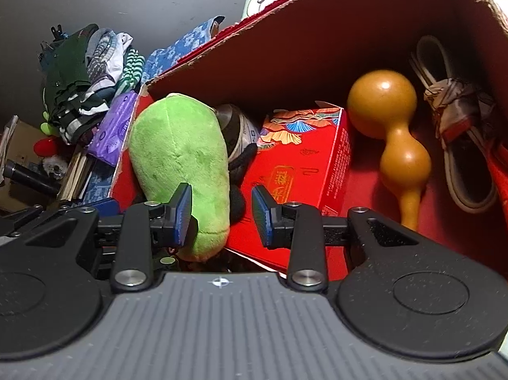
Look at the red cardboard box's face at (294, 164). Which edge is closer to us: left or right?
Right.
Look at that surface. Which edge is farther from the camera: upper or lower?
Upper.
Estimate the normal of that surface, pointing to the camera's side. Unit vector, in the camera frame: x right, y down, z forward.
(-0.61, -0.32, -0.73)
